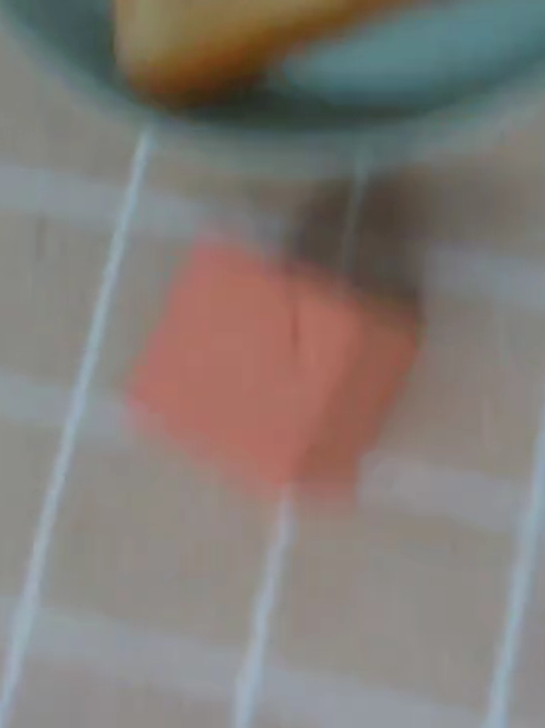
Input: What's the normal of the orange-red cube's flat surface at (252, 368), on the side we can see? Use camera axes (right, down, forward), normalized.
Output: [-0.40, -0.02, -0.92]
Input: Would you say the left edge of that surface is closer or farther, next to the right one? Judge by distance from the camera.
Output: Farther
